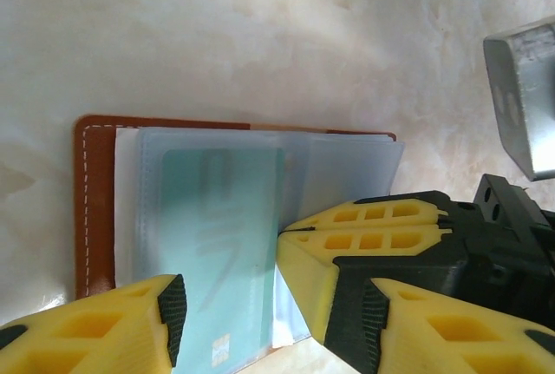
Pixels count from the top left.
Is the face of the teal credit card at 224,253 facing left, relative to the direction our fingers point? No
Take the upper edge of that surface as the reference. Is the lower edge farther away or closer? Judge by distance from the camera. Farther away
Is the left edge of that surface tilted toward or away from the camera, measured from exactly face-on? Toward
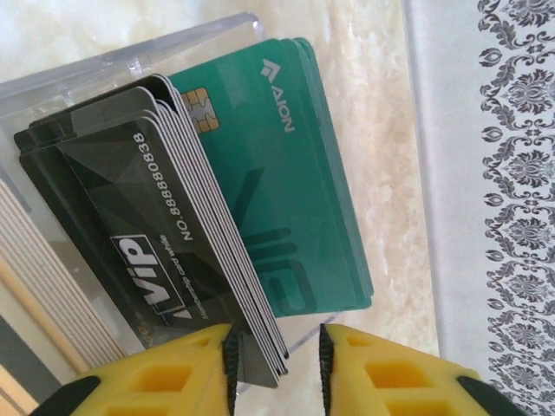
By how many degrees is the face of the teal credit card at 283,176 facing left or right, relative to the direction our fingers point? Left by 5°
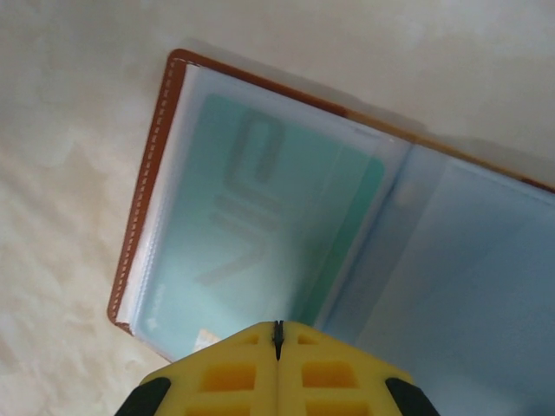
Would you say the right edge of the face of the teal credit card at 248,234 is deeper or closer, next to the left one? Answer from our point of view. Closer
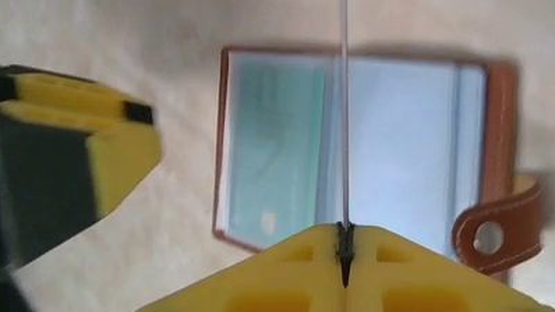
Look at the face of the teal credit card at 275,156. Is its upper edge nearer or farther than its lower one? Nearer
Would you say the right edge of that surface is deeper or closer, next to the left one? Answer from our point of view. Closer
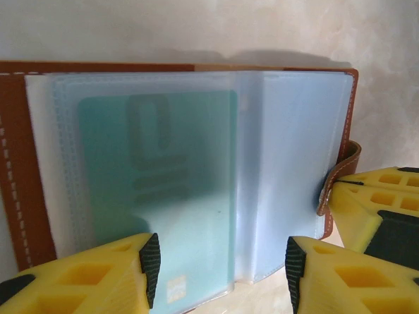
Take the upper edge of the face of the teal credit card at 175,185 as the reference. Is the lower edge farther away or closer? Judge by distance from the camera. Farther away
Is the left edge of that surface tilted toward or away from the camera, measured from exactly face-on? Toward
